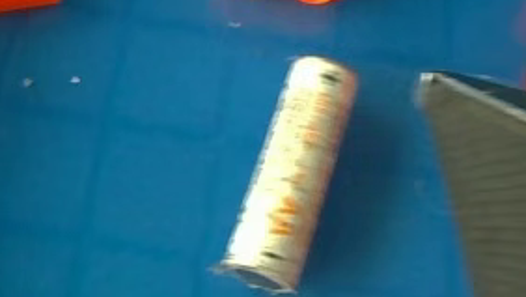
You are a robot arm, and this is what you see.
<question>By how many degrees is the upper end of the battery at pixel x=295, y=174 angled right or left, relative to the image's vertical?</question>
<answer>right by 18 degrees</answer>
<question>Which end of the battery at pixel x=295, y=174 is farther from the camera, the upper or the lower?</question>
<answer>upper</answer>
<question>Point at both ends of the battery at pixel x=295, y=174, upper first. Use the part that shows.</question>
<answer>x=331, y=61 and x=258, y=288</answer>
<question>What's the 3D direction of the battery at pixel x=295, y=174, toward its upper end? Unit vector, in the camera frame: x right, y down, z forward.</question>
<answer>x=0.30, y=-0.85, z=0.42</answer>
